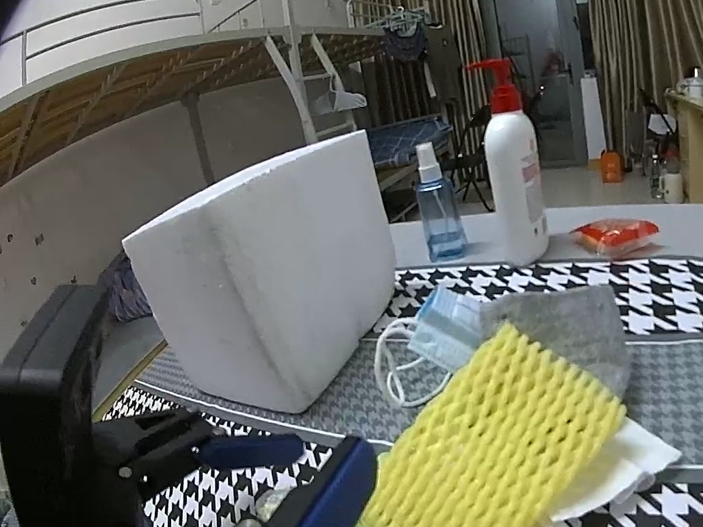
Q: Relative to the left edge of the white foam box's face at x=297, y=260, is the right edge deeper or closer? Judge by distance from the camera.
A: deeper
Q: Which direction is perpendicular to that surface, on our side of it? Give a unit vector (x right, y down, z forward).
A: (0.78, -0.03, -0.62)
